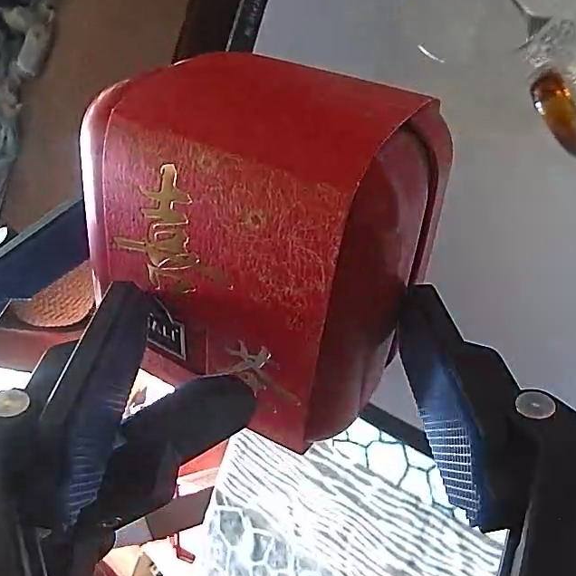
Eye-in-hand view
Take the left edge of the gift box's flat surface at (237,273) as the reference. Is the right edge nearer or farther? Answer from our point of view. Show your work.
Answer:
Normal (right, down, forward): x=-0.45, y=0.41, z=-0.79
Result: nearer
